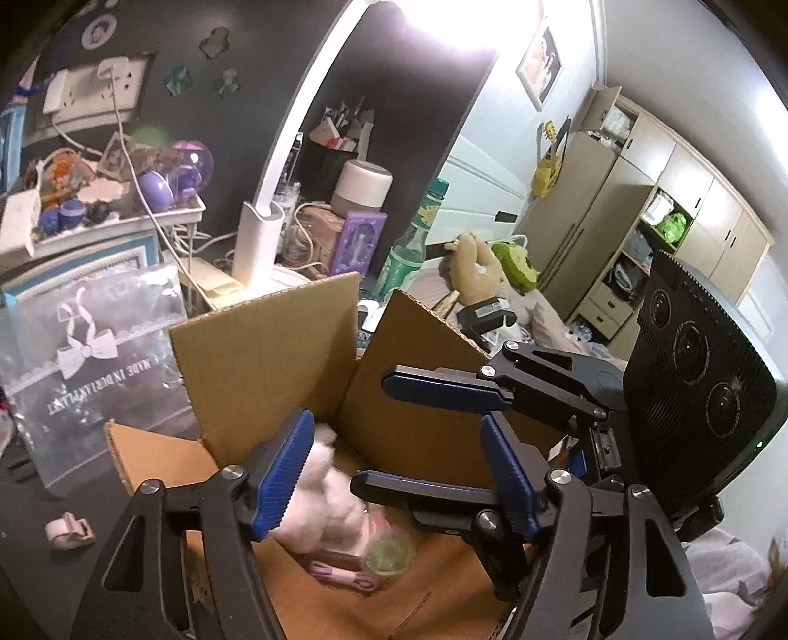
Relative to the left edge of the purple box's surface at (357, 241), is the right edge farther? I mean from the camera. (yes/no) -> Yes
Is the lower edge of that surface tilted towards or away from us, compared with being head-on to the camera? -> Away from us
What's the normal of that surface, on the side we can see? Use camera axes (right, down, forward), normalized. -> [0.69, 0.58, -0.43]
